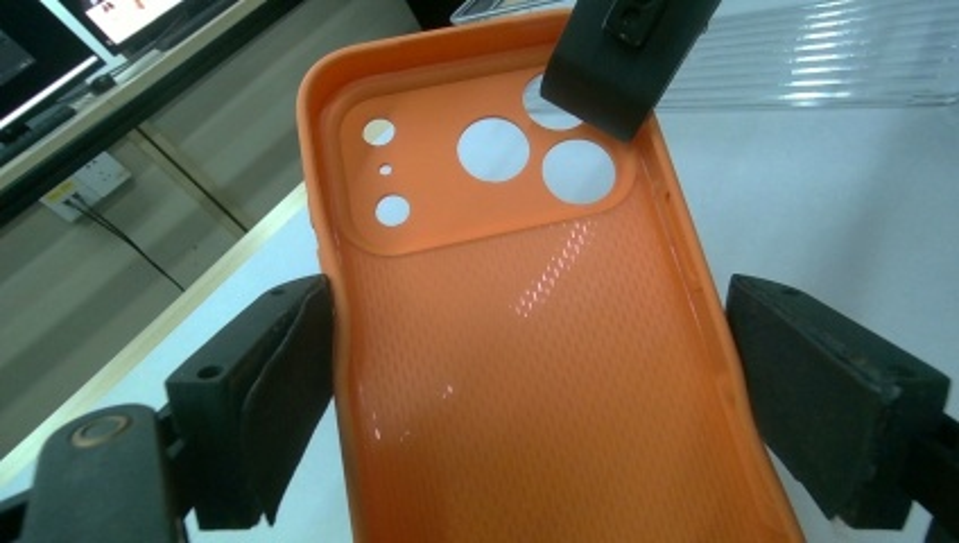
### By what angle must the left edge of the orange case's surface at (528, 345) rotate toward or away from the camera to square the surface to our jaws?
0°

